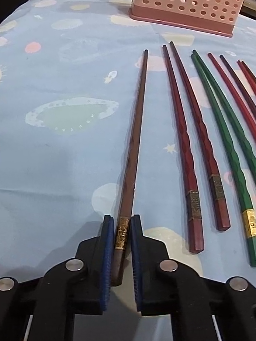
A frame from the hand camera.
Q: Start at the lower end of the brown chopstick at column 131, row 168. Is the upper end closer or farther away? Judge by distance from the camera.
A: Farther away.
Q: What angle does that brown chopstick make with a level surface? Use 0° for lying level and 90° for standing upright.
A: 0°.
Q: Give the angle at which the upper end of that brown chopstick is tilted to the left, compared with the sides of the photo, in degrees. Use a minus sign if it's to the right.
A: -8
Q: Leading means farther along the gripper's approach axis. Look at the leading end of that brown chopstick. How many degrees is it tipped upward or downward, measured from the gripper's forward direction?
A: 41° upward.
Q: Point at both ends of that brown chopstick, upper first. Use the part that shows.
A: column 146, row 50 and column 114, row 286
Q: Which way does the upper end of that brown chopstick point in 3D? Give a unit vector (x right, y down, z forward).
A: [0.12, -0.84, 0.53]
